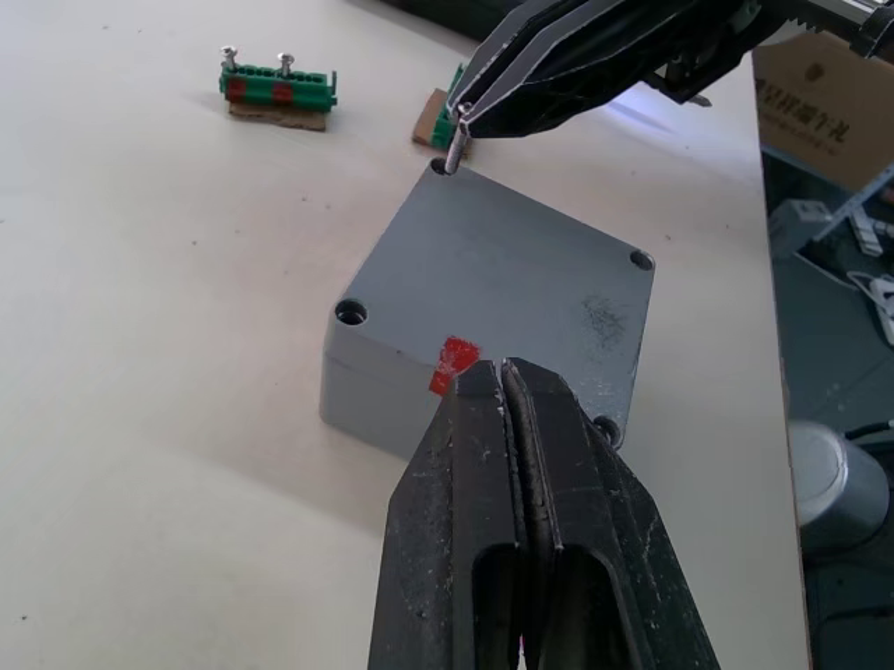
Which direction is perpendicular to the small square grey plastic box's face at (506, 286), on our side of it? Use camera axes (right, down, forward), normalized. x=0.26, y=-0.53, z=-0.81
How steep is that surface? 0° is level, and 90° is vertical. 1°
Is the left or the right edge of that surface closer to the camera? left
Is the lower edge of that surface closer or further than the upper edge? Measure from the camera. closer
